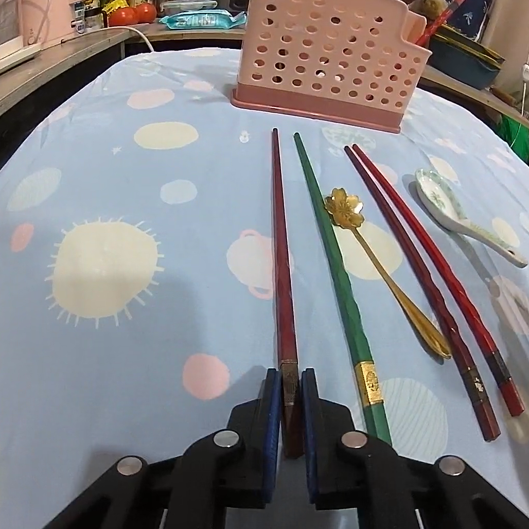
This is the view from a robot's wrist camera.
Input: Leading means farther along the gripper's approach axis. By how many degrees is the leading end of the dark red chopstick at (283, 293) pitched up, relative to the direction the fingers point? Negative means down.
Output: 40
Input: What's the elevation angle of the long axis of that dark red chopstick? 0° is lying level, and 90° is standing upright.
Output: 1 degree
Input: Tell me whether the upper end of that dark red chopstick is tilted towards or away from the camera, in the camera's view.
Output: away
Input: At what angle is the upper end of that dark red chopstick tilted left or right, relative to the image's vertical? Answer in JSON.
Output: {"direction": "left", "degrees": 3}
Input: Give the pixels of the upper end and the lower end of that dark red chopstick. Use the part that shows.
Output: (274, 128) and (294, 458)
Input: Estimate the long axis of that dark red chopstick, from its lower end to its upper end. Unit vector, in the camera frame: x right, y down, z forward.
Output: x=-0.01, y=-0.76, z=0.65
